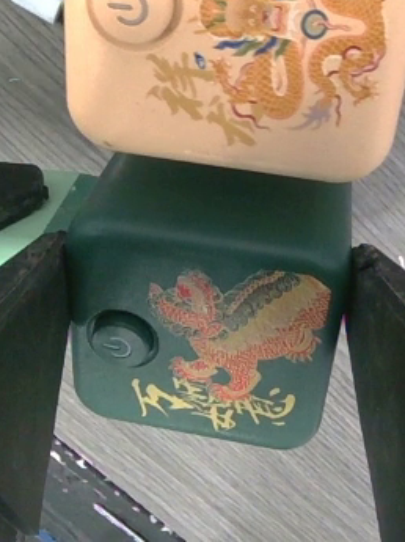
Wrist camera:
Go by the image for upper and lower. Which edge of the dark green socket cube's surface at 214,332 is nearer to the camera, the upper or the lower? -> Upper
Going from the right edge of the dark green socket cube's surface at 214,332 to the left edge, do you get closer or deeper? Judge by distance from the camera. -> Deeper
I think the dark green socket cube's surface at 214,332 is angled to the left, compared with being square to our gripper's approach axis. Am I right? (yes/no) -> Yes
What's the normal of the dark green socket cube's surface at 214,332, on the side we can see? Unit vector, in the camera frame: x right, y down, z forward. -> (-0.20, 0.58, -0.79)
